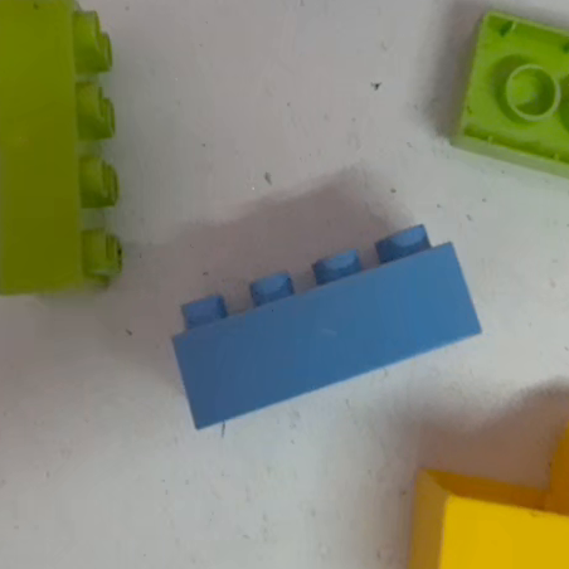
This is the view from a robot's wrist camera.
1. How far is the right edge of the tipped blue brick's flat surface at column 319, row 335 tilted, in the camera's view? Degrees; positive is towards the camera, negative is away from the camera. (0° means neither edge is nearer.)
-5
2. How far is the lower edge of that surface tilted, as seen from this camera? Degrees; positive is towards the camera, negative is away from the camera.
-4
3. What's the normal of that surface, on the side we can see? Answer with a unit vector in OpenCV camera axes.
x=0.05, y=0.01, z=-1.00
